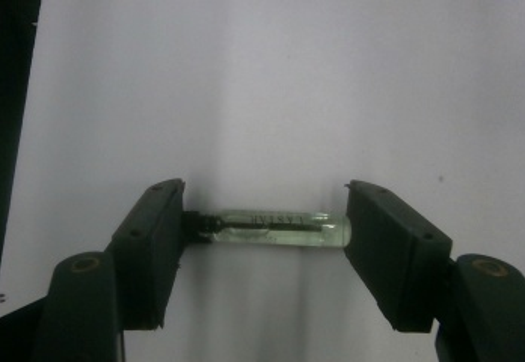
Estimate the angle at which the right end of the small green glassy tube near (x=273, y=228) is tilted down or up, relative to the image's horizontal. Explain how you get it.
Ends: right (x=350, y=231); left (x=200, y=226)
Result: down by 2°
